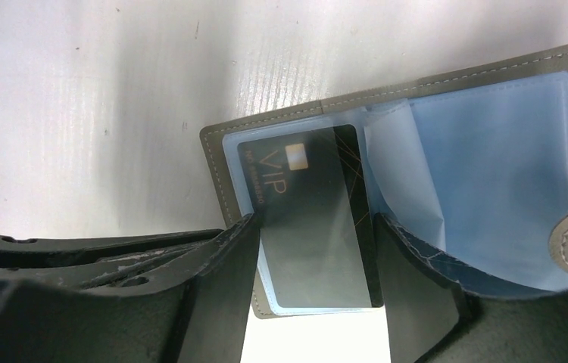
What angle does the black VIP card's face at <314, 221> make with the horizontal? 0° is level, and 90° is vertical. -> 1°
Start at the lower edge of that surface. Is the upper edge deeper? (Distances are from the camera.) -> no
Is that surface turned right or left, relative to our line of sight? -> left
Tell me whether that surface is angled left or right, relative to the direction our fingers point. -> left
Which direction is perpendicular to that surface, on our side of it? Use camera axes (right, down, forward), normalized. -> x=-0.27, y=0.27, z=-0.92
